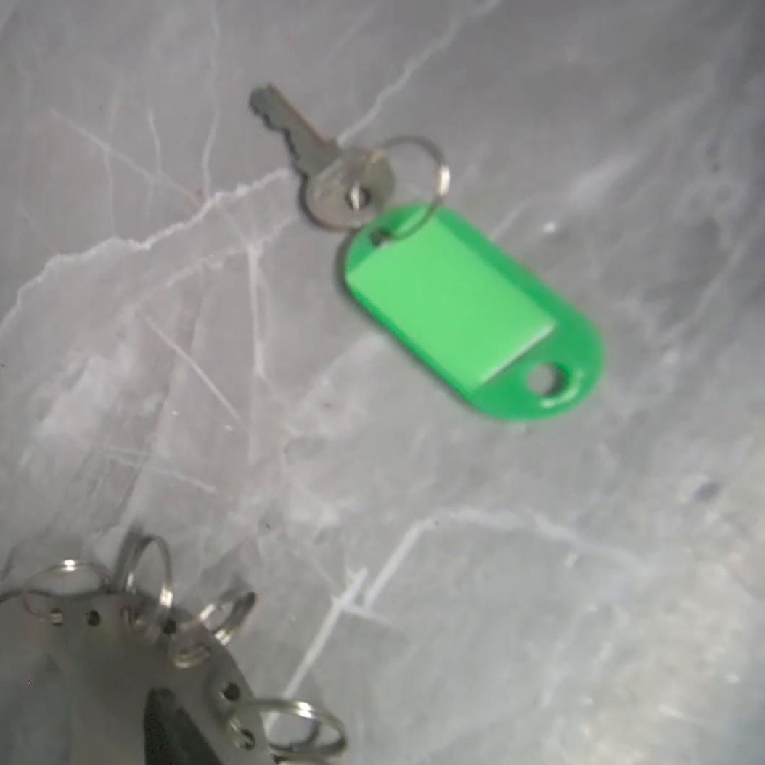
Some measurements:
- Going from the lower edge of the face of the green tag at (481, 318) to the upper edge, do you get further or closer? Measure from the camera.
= Further
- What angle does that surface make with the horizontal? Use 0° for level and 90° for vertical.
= 2°
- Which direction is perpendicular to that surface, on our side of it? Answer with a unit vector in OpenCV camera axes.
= x=0.22, y=-0.12, z=-0.97
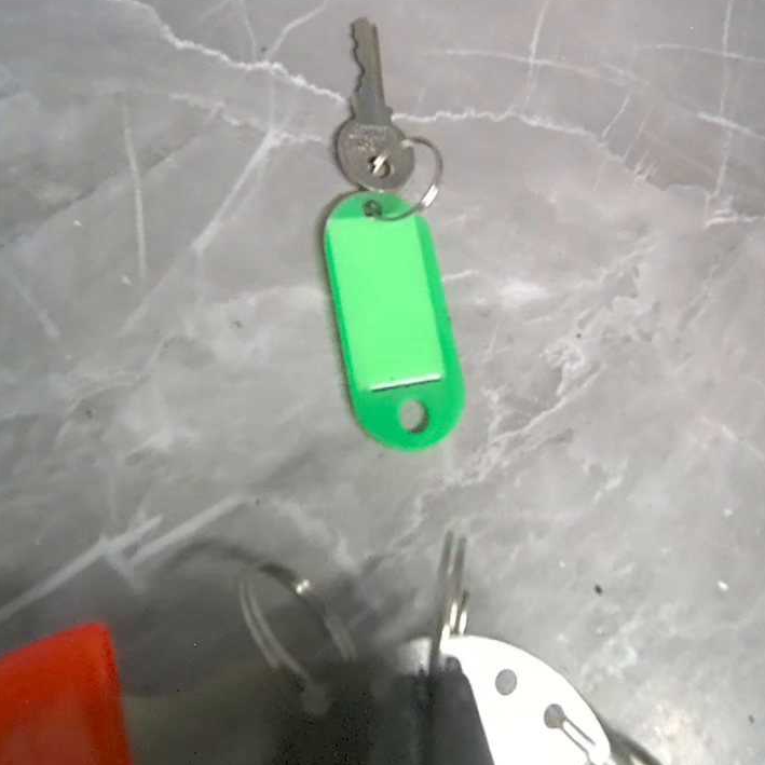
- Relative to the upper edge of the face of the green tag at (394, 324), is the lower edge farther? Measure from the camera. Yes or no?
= No
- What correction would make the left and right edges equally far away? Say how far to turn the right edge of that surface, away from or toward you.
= Turn it toward me by 16°
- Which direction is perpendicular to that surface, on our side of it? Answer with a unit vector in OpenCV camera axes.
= x=0.25, y=-0.21, z=-0.95
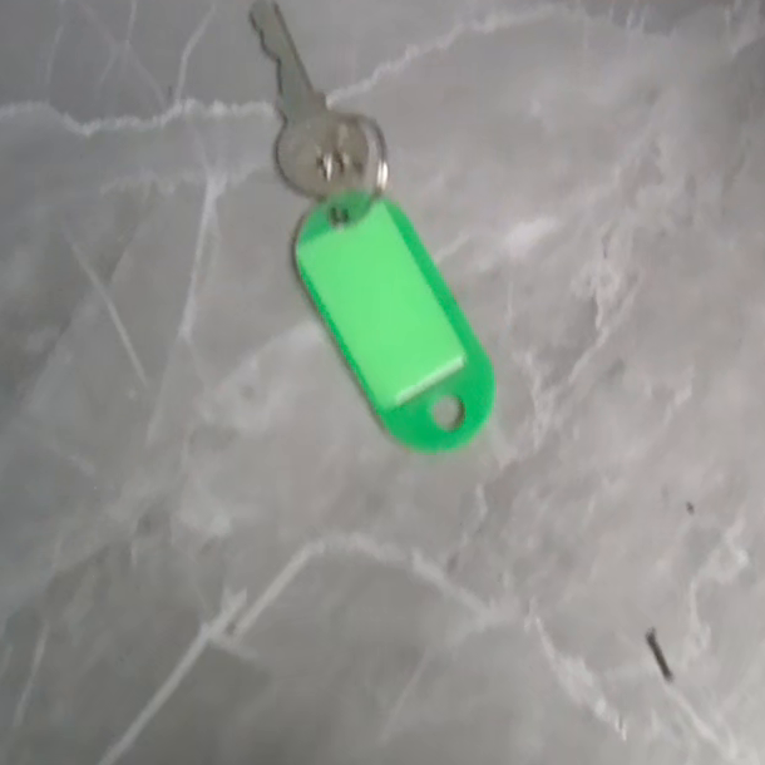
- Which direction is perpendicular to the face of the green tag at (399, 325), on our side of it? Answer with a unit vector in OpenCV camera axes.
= x=-0.08, y=-0.23, z=-0.97
